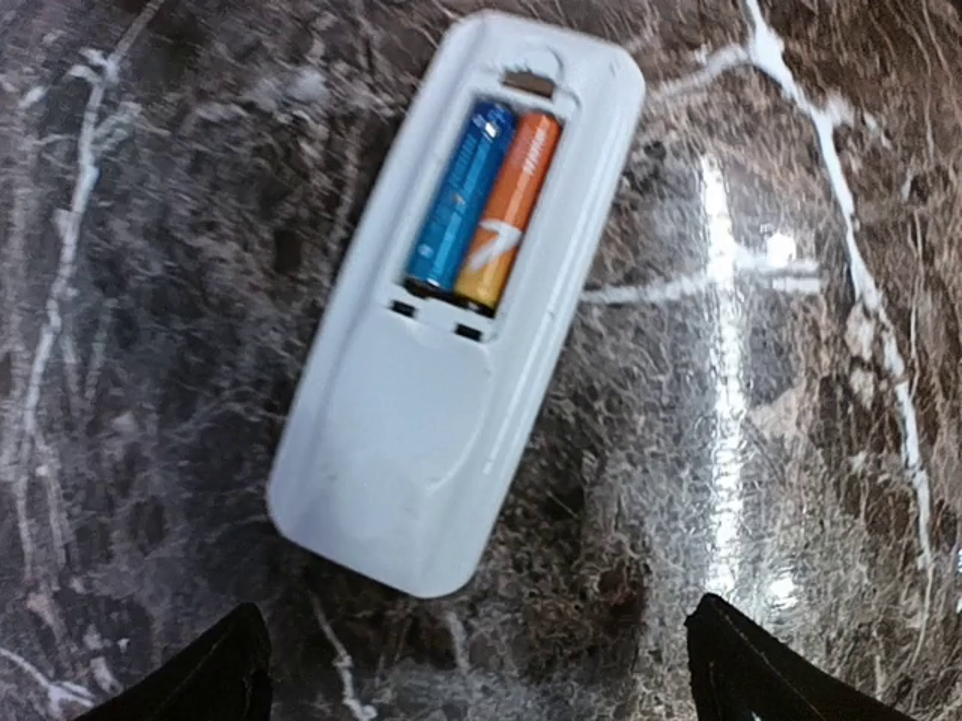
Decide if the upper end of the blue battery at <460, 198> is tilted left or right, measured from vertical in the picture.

right

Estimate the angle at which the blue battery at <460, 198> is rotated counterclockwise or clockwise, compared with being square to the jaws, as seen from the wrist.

clockwise by 24 degrees

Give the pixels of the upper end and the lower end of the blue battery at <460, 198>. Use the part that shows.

<500, 103> and <422, 293>

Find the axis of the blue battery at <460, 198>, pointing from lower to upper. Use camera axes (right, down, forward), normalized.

[0.35, -0.94, 0.03]

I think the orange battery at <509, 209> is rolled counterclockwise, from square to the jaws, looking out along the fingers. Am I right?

no

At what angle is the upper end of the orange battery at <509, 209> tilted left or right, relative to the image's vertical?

right by 23 degrees

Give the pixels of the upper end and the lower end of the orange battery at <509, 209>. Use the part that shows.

<548, 115> and <470, 302>

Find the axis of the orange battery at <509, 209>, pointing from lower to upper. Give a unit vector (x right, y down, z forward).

[0.37, -0.93, 0.05]

